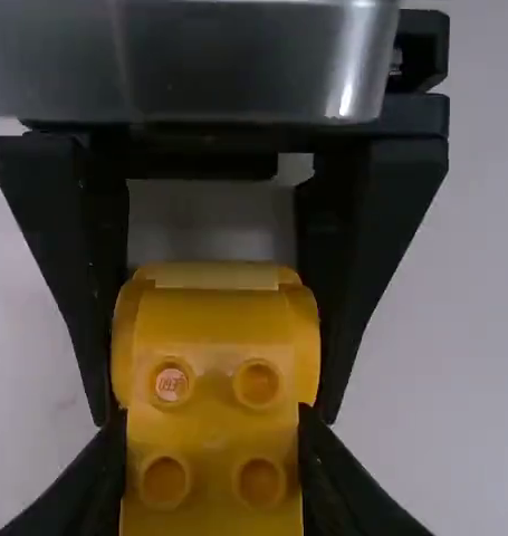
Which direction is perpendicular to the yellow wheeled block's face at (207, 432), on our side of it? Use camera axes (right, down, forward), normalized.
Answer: [0.08, -0.35, -0.93]
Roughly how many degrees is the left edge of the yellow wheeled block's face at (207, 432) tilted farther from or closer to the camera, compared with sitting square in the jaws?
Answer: Farther by 1 deg.
